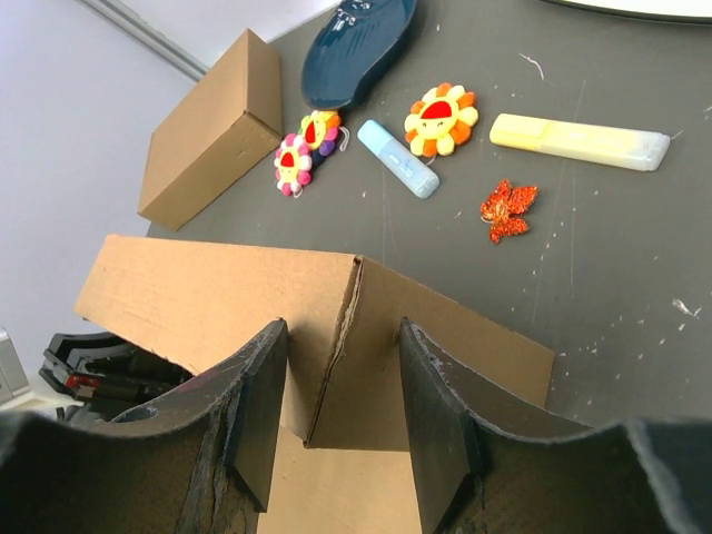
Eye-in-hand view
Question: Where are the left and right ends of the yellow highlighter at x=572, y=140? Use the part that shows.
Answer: x=491, y=127 and x=664, y=155

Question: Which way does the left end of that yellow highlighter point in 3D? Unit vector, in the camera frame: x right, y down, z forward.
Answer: (-0.63, -0.35, 0.69)

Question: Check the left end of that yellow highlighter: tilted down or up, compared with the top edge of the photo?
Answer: Up

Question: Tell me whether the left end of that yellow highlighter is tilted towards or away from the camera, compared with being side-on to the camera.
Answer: Away

